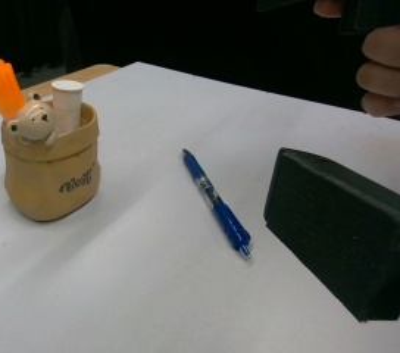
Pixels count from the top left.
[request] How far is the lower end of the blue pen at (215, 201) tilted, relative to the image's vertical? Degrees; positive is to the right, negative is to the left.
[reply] 33
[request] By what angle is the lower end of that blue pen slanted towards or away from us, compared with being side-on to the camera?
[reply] towards us by 44 degrees
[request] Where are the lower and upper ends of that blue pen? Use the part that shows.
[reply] (251, 257) and (182, 149)
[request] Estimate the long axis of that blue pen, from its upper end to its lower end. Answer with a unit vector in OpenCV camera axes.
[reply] x=0.36, y=0.58, z=-0.73
